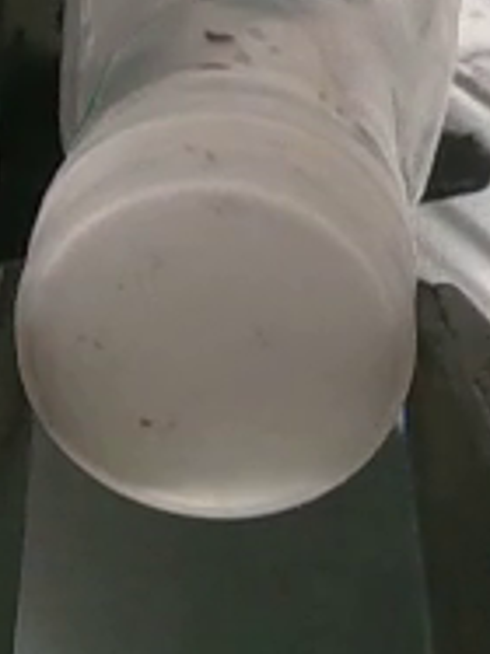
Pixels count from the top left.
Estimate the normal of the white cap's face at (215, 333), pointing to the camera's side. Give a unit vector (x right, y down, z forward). (-0.01, 0.42, -0.91)
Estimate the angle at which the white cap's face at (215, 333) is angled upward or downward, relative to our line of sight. Down by 25°.
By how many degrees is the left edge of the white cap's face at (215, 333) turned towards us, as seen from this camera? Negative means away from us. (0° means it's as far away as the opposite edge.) -2
